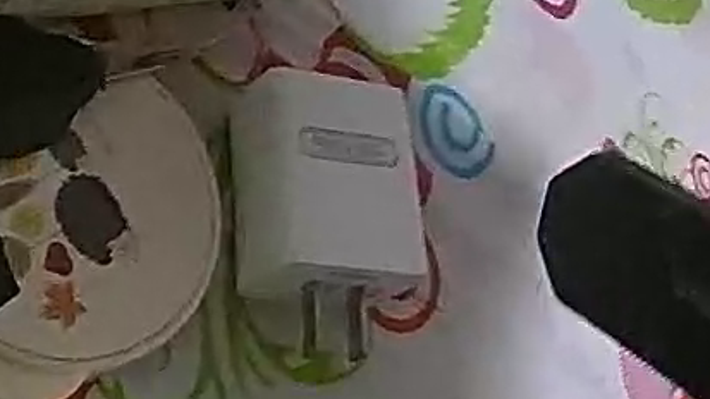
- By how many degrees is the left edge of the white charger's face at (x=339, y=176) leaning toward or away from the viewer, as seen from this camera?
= Toward by 35°
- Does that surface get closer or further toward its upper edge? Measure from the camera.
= Further
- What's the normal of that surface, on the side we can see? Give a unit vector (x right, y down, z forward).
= x=0.55, y=-0.34, z=-0.77
